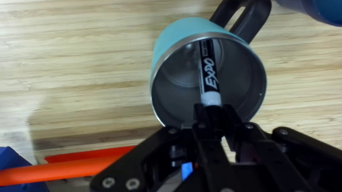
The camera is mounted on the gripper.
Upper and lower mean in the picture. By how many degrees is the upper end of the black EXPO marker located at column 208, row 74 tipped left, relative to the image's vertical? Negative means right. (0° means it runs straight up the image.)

5

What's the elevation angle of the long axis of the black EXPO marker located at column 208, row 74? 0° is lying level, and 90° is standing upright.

57°

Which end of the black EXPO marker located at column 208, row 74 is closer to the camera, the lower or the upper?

lower

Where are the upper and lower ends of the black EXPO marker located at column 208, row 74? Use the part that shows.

column 205, row 39 and column 211, row 107

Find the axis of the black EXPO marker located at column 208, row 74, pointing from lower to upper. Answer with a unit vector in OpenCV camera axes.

x=0.02, y=-0.86, z=0.50

